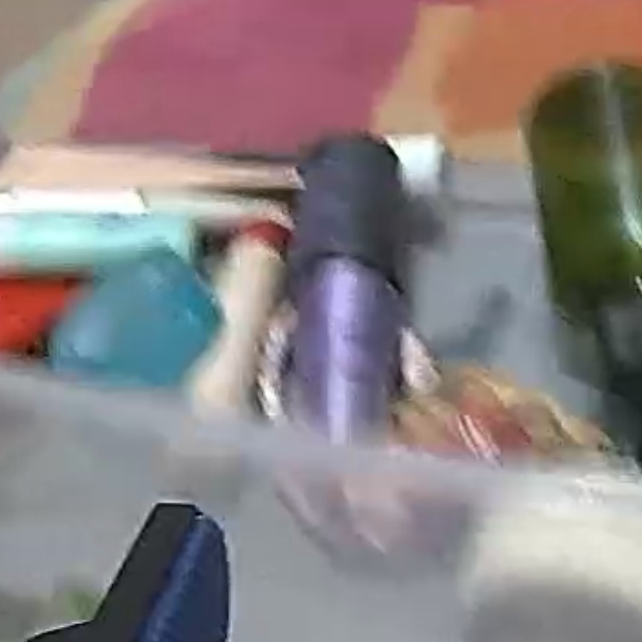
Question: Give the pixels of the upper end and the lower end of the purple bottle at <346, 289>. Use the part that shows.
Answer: <359, 135> and <335, 443>

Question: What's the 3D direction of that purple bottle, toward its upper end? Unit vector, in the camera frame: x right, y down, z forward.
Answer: (0.08, -0.85, 0.52)

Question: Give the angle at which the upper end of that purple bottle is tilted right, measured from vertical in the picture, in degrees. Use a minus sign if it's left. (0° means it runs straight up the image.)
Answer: 4

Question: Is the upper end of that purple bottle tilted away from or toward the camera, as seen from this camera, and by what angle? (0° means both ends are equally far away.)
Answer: 33° away from the camera.

